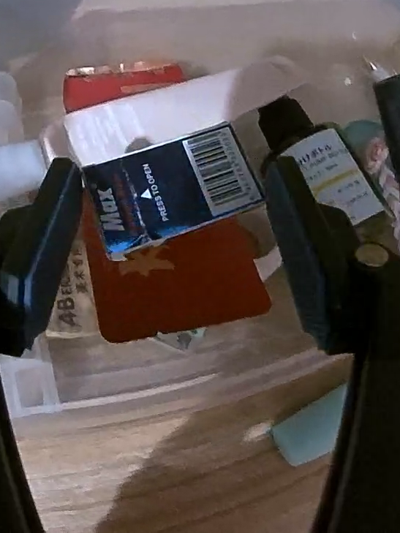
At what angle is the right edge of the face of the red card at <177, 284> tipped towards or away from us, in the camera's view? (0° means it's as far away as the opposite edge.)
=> Away by 7 degrees.
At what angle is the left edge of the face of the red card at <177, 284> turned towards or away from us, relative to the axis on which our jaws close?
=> Towards by 6 degrees.
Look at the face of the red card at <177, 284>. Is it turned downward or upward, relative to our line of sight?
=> Up.
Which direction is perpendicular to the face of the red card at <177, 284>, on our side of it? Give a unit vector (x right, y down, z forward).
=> x=0.15, y=-0.42, z=-0.90
